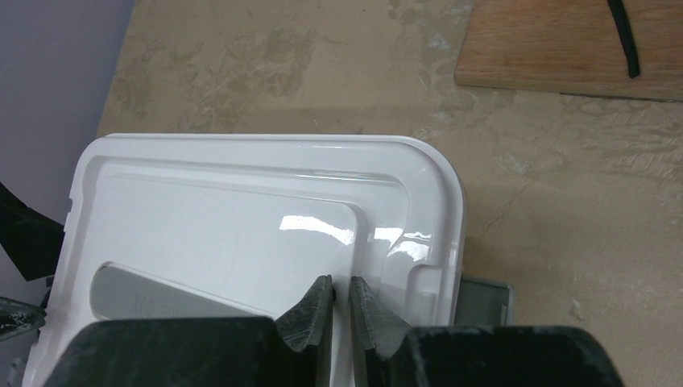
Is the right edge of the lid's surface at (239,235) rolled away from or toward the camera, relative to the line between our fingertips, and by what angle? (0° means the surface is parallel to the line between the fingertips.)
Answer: 27 degrees toward the camera
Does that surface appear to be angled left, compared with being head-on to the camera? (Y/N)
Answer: Y
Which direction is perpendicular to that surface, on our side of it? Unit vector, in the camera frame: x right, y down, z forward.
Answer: x=-0.45, y=-0.18, z=-0.87
